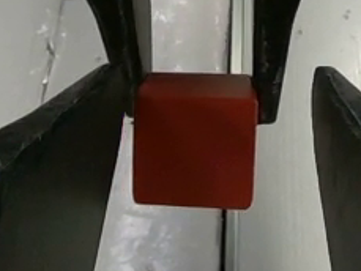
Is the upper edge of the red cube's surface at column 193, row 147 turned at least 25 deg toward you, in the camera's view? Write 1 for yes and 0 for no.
0
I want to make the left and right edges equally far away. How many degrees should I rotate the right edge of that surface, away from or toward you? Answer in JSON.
{"turn": "away", "degrees": 4}
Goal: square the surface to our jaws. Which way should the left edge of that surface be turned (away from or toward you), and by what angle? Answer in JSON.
{"turn": "away", "degrees": 1}
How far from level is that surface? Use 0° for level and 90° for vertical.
38 deg
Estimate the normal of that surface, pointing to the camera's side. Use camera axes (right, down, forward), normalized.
(-0.08, 0.27, -0.96)
